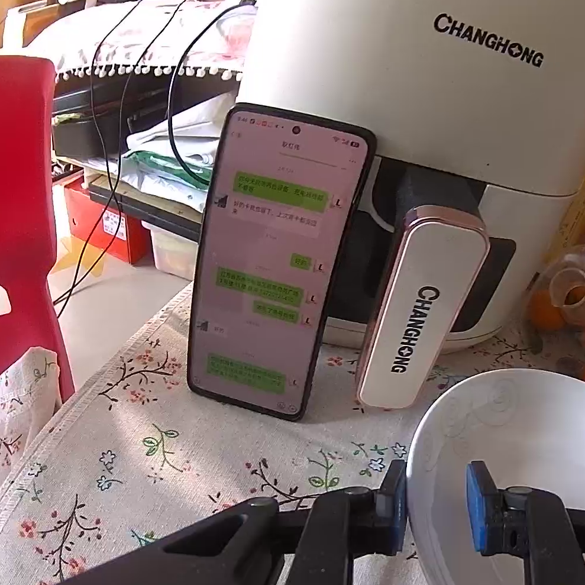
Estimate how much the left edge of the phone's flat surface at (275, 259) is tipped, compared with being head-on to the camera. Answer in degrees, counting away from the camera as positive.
17
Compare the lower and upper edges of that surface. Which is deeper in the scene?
lower
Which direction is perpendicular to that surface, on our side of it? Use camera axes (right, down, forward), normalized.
x=-0.24, y=0.33, z=-0.91
